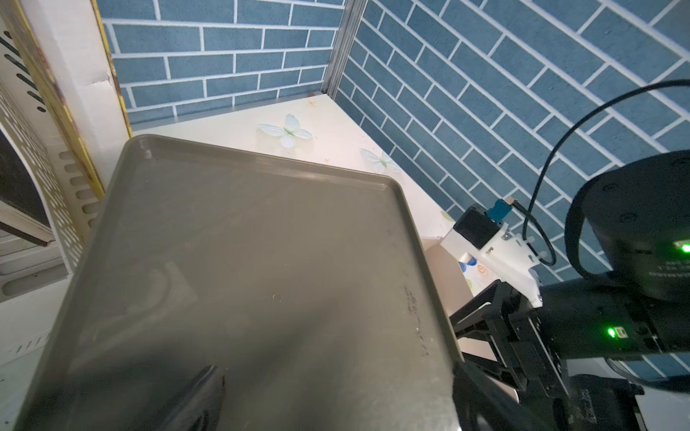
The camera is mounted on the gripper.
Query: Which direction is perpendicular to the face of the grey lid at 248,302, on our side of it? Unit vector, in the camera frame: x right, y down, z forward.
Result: x=0.37, y=-0.57, z=-0.73
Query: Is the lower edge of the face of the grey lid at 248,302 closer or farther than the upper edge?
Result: Closer
